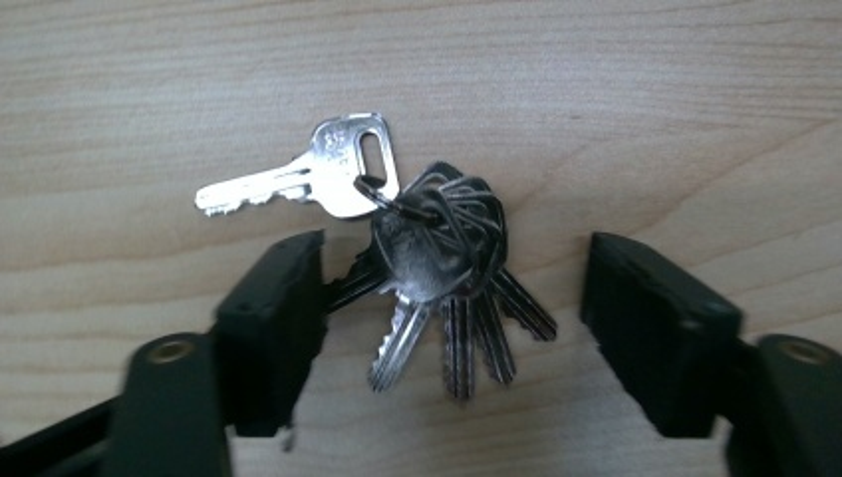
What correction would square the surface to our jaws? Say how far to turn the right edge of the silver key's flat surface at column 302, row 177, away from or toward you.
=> turn it away from me by 6 deg
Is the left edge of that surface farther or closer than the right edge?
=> farther
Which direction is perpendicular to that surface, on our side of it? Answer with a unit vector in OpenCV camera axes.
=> (-0.10, 0.05, -0.99)
